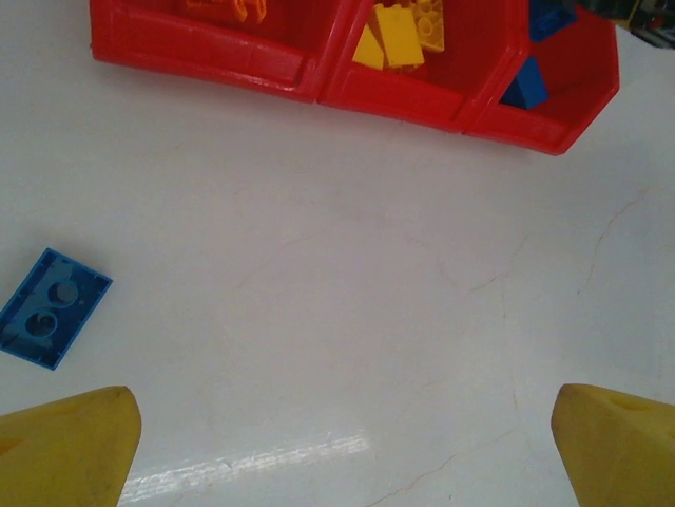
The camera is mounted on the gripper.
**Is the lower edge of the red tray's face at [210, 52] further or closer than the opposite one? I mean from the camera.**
further

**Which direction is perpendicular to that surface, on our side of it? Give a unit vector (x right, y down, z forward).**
(0.35, 0.68, -0.65)

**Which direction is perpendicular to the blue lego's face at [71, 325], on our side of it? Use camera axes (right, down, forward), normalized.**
(0.48, -0.07, -0.87)

